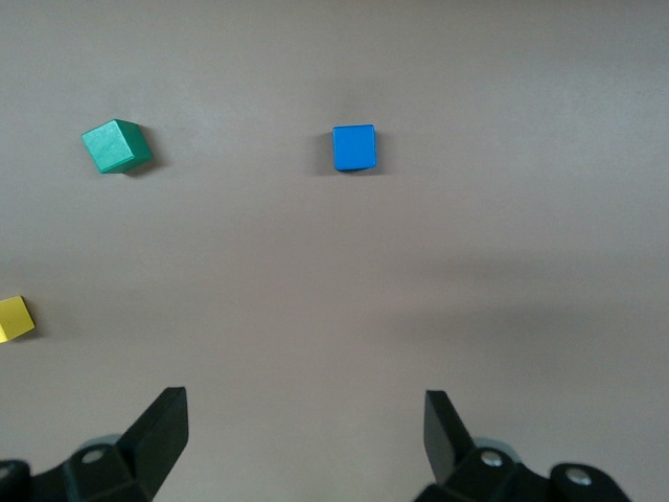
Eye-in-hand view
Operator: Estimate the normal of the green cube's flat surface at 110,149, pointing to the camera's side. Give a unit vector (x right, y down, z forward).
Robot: x=-0.05, y=0.19, z=-0.98
